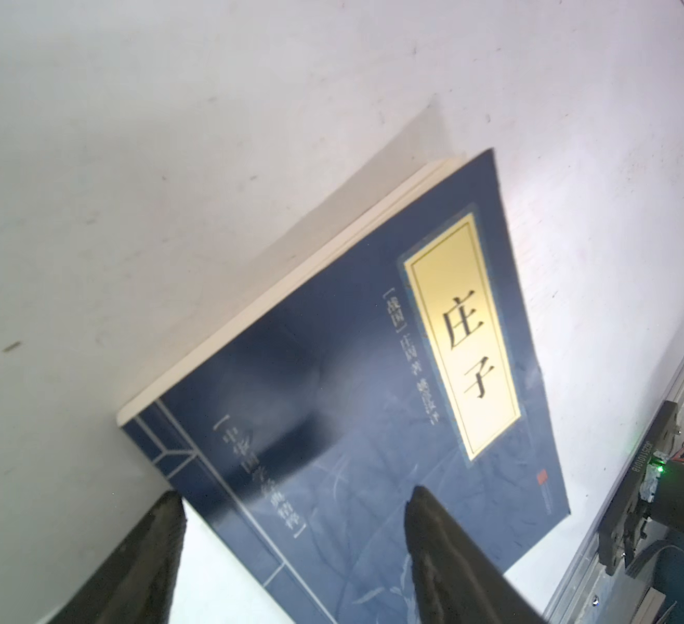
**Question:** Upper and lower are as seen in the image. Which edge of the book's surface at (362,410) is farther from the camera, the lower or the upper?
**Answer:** lower

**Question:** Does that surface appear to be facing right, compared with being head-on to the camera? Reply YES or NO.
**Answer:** YES

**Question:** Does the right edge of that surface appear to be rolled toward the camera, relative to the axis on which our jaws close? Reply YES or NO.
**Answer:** NO

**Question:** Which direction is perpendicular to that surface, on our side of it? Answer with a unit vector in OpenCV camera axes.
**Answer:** x=0.53, y=0.23, z=-0.81

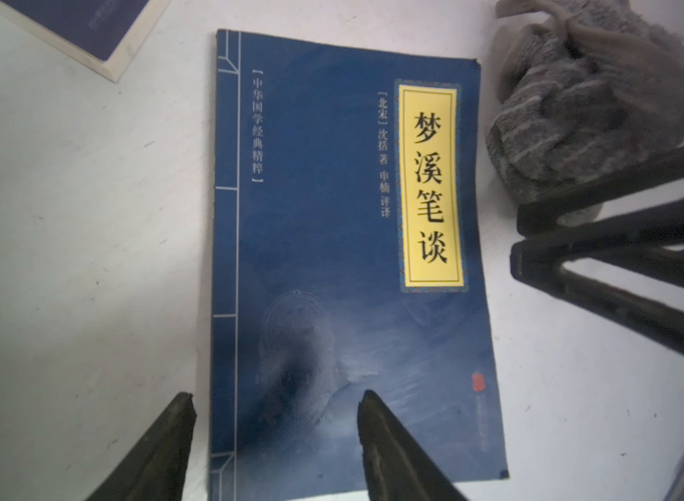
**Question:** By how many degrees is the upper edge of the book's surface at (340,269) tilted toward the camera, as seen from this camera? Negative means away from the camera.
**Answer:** 0

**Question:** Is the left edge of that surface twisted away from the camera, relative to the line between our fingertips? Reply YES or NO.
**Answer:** NO

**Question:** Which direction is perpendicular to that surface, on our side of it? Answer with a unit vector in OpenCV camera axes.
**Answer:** x=0.41, y=-0.07, z=-0.91

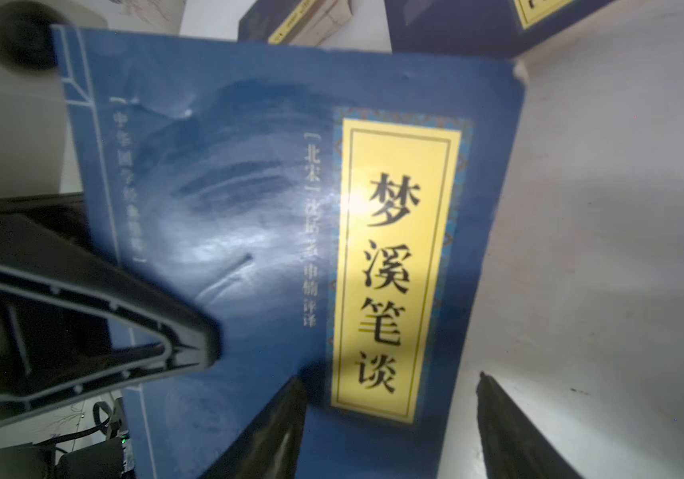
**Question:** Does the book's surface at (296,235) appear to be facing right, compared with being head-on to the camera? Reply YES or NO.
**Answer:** NO

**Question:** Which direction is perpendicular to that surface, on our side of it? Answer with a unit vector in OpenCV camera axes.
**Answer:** x=-0.29, y=0.28, z=-0.91

